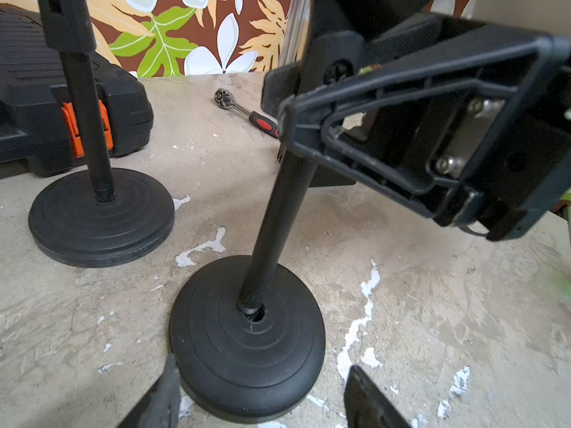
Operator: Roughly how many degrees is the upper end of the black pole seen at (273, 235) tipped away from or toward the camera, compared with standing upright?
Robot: 3° away
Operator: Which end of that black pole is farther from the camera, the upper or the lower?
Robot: Lower
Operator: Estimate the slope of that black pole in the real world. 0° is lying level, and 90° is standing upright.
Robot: 86°
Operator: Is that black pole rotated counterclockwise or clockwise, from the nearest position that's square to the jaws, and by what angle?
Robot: 16° clockwise
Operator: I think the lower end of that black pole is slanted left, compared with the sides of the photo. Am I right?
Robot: Yes
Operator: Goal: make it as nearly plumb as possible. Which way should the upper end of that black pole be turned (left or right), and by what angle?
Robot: Turn it 3° left
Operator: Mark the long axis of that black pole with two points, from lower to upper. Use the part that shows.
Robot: (244, 314) and (302, 157)
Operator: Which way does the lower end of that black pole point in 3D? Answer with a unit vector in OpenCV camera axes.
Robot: (-0.31, 0.77, 0.56)
